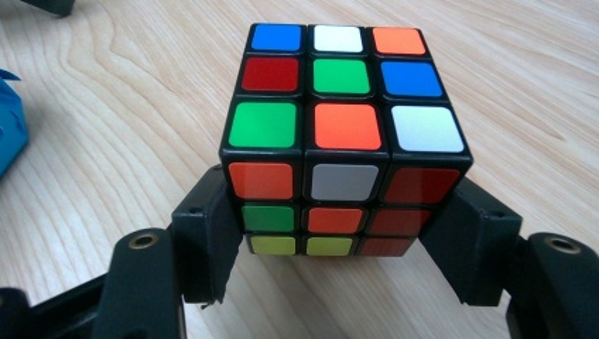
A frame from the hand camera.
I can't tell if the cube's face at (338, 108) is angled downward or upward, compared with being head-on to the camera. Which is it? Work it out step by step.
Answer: Normal (right, down, forward): [0.01, -0.52, -0.86]
Result: Upward
